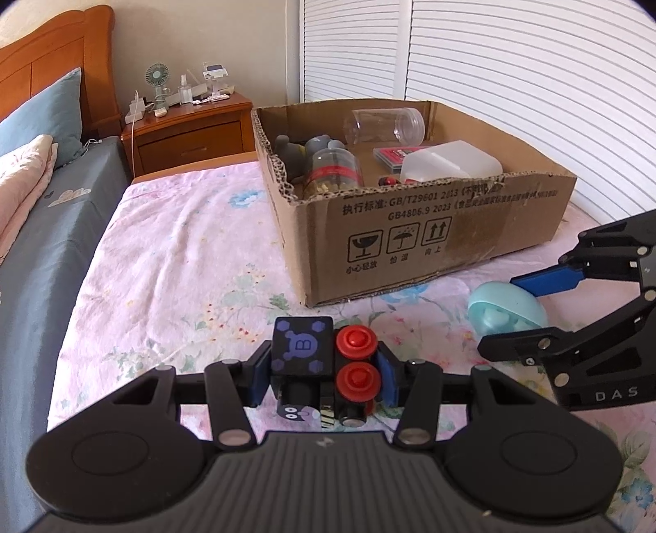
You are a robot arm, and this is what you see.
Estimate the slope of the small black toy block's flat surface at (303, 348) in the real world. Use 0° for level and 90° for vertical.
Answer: 2 deg
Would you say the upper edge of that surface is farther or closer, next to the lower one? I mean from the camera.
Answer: farther
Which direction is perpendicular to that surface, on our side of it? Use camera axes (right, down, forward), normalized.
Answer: (-0.02, -0.74, -0.67)
